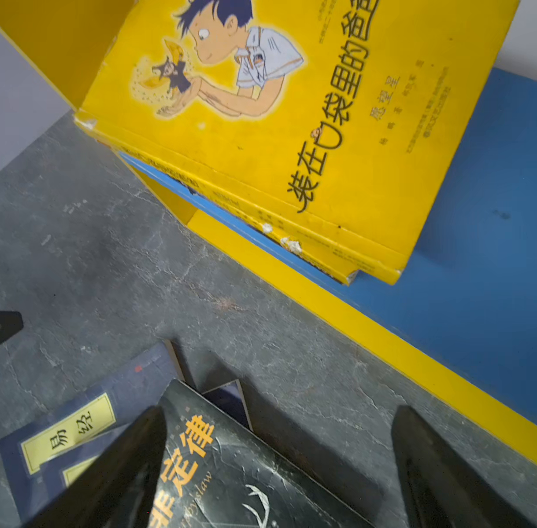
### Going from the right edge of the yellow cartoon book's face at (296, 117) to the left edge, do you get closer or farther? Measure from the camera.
farther

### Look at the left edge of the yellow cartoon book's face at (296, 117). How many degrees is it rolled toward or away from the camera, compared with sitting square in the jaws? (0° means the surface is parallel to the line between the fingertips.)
15° away

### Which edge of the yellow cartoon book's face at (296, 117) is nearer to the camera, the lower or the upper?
lower

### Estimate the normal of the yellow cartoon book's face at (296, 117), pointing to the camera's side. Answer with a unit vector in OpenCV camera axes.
[-0.28, -0.12, -0.95]

